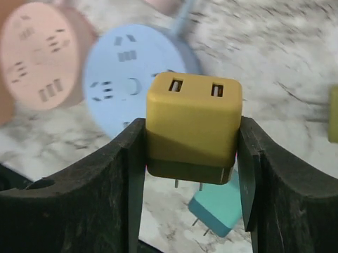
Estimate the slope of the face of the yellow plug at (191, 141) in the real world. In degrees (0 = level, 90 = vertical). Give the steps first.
Normal (right, down, forward): [-0.18, 0.50, -0.84]
Up: [-0.47, 0.21, -0.86]
Result: 24°
